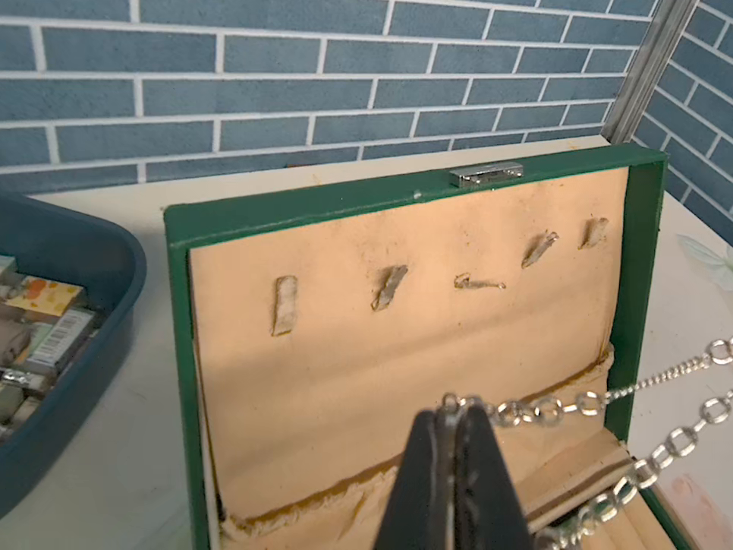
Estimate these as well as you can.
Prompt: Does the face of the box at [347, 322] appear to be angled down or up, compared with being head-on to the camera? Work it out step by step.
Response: Normal (right, down, forward): x=0.45, y=0.42, z=-0.79
Result: down

